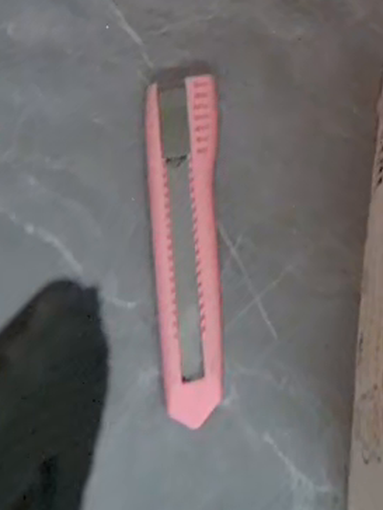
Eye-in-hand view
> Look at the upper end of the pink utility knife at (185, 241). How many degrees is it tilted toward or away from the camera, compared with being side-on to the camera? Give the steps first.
Ends: upper (176, 74); lower (196, 427)
Axis, lower to upper (right, down, forward): x=-0.12, y=-0.99, z=0.11
Result: 7° away
